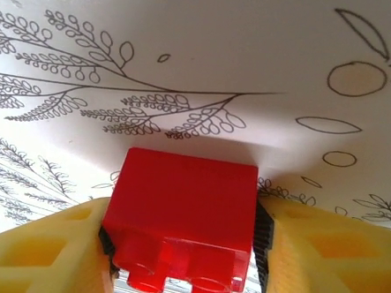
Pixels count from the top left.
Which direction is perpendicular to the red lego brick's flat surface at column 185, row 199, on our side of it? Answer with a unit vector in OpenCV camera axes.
[-0.07, -0.43, -0.90]
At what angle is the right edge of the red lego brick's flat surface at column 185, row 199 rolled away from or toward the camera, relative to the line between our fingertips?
toward the camera by 5°
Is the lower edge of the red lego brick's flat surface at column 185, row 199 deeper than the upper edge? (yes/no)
no
